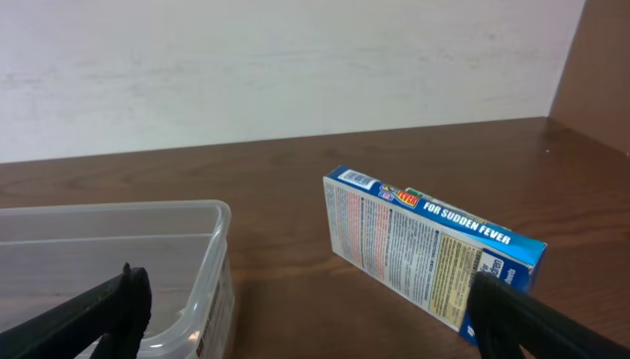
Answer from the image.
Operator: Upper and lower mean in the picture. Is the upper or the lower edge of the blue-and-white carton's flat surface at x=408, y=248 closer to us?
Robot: Upper
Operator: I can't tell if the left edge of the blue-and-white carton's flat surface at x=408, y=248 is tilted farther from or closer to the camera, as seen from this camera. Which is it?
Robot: Farther
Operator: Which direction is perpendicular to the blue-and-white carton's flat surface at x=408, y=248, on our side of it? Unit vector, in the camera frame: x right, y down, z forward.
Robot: x=-0.70, y=0.45, z=-0.55
